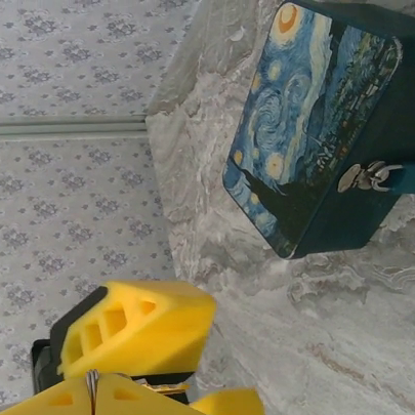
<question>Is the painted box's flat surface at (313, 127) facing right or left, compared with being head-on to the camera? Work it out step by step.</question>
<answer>Normal (right, down, forward): (-0.88, 0.06, -0.48)
Result: left</answer>
